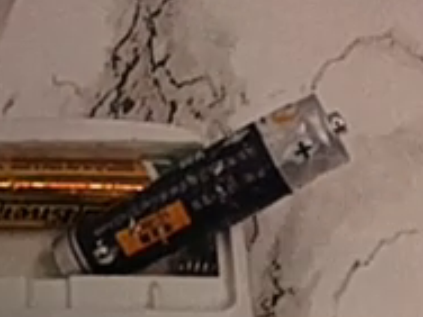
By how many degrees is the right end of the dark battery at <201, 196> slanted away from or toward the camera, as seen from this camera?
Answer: 5 degrees toward
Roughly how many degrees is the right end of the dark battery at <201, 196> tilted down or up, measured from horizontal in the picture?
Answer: 29 degrees up
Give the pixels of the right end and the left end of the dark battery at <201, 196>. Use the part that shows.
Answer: <342, 119> and <63, 276>
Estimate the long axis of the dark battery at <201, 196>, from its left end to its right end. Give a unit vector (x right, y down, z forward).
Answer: x=0.86, y=-0.50, z=-0.05
